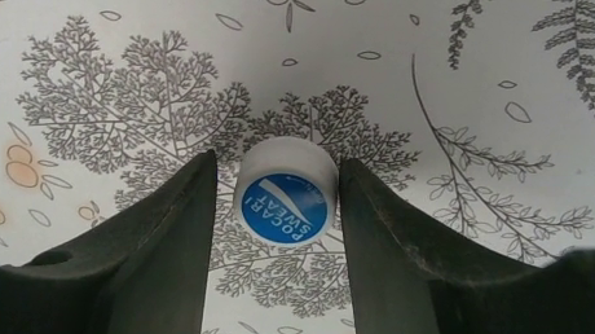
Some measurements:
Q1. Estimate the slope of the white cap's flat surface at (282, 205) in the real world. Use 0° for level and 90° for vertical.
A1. 1°.

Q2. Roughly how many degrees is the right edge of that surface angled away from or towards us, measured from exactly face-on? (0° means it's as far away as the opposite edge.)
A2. Towards us by 8°.

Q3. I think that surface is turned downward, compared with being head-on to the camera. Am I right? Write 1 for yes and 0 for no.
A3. 1

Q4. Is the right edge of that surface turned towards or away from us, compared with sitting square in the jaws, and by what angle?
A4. Towards us by 6°.

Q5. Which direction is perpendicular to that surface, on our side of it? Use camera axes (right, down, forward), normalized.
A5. [-0.09, 0.53, -0.84]

